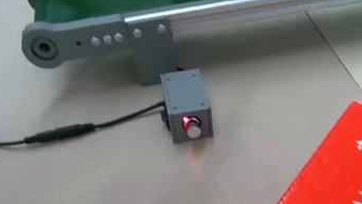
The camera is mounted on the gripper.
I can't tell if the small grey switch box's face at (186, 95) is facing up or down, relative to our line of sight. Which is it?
Up.
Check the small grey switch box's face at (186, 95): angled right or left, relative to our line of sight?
Left.
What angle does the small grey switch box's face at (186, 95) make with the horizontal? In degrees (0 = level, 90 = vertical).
0°.
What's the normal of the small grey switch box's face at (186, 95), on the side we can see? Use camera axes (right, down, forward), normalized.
[-0.11, -0.79, -0.60]
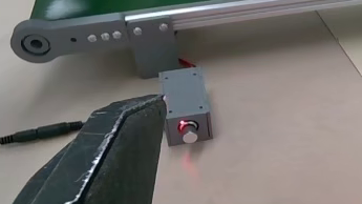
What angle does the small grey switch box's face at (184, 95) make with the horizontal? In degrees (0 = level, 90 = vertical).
1°.
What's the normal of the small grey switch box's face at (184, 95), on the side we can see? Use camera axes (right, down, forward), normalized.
[-0.11, -0.74, -0.67]
